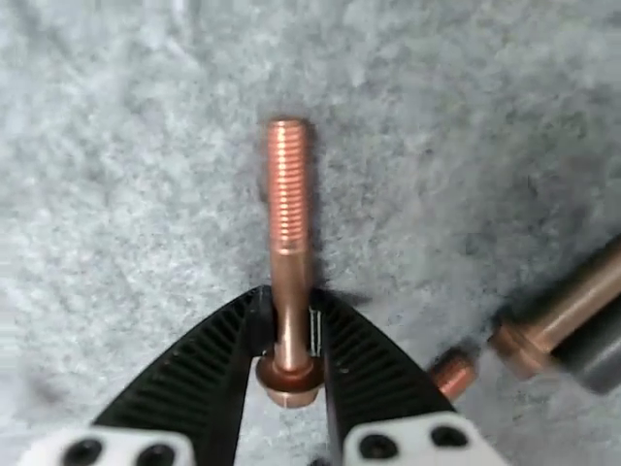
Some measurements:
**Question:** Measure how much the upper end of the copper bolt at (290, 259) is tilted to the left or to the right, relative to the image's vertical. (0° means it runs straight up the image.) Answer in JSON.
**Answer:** {"direction": "left", "degrees": 1}

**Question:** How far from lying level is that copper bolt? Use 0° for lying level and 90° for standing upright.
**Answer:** 10 deg

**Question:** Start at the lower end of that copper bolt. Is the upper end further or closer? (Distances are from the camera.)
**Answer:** closer

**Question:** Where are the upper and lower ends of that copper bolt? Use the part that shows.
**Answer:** (287, 119) and (293, 407)

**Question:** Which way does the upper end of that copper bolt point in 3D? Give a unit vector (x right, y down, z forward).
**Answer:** [-0.01, -0.95, -0.30]

